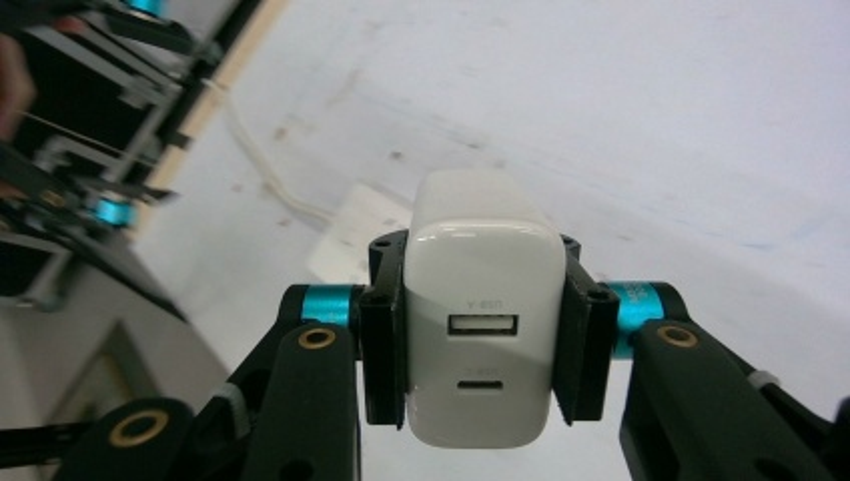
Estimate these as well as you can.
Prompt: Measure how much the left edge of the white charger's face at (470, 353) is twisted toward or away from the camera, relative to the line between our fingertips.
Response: away by 1 degree

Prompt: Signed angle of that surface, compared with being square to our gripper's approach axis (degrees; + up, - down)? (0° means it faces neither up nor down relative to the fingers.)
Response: 0

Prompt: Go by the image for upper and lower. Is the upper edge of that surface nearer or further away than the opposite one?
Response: nearer

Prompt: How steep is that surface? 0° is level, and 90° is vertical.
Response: 45 degrees

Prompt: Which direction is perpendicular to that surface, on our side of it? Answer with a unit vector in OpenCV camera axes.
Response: (-0.01, 0.31, -0.95)

